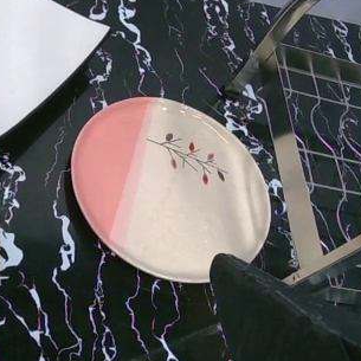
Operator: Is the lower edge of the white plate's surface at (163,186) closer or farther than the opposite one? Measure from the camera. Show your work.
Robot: Normal (right, down, forward): x=0.42, y=-0.50, z=-0.75
Result: closer
